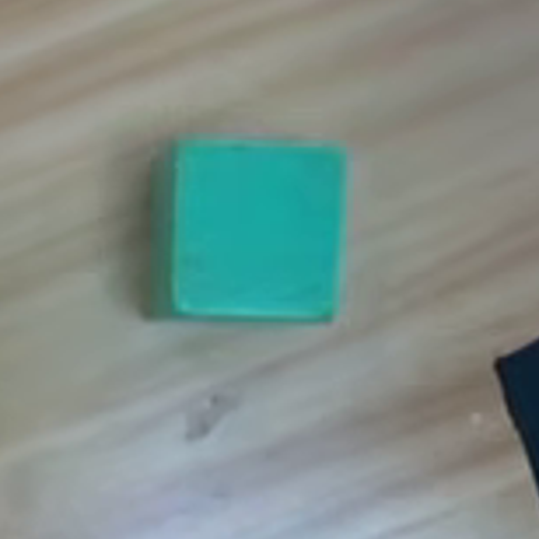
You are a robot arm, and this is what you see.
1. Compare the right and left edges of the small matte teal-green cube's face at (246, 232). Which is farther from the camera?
right
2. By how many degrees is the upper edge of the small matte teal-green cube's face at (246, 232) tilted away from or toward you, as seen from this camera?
away by 6 degrees
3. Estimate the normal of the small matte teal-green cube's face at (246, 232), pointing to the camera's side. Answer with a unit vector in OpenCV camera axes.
x=0.19, y=-0.08, z=-0.98
